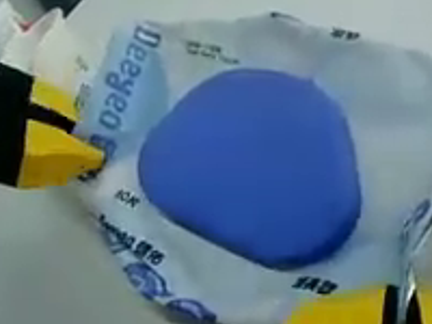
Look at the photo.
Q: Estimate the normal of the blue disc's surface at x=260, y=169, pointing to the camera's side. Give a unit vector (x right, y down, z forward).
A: [-0.56, -0.44, -0.70]
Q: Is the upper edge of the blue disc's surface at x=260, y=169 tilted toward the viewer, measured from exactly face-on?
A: no
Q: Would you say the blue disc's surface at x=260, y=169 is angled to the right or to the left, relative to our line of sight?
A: left
